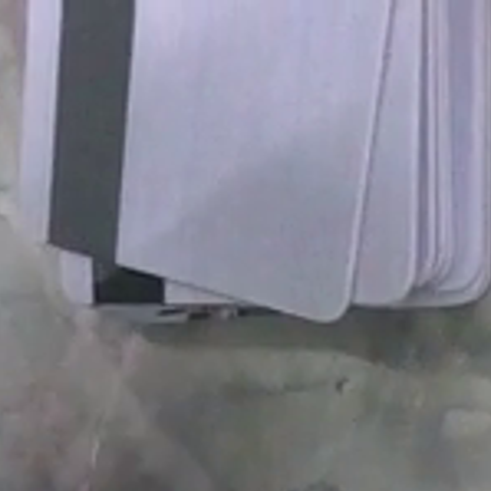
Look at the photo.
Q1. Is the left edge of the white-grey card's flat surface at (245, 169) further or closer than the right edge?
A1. Further.

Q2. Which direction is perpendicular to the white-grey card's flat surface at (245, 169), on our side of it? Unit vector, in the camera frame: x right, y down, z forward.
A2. x=-0.73, y=-0.06, z=-0.68

